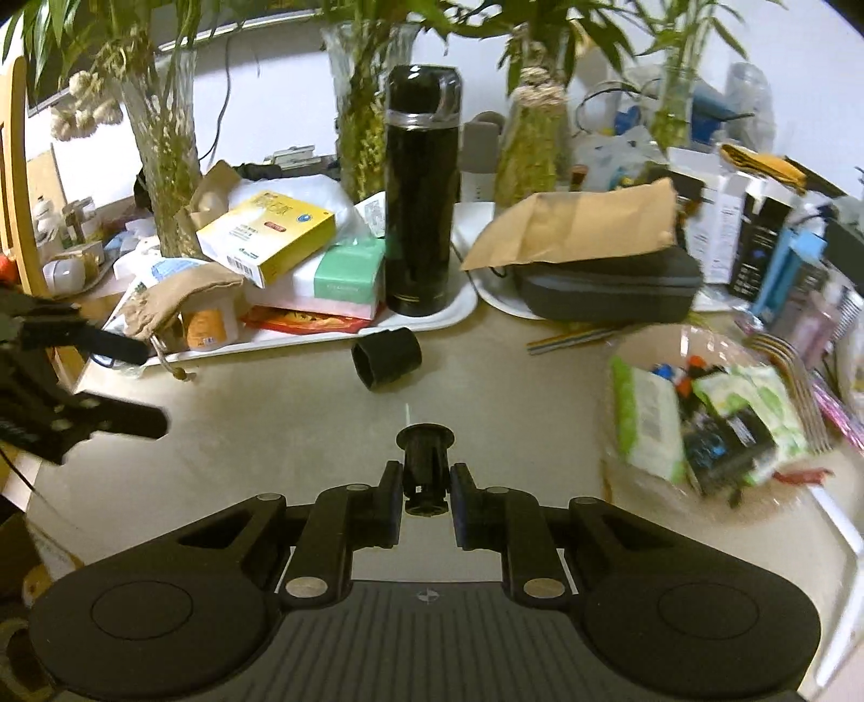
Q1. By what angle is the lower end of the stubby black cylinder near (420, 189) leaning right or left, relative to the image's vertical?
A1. Left by 3 deg.

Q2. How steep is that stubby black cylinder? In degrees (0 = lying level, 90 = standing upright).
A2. 88 deg.

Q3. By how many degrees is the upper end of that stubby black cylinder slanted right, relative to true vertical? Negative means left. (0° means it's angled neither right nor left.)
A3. 2

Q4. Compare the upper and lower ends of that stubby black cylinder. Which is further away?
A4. Lower.

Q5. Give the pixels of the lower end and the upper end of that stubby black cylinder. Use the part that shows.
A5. (414, 315) and (427, 65)

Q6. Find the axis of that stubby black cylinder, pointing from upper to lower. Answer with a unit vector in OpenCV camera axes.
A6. [-0.06, 0.75, 0.66]

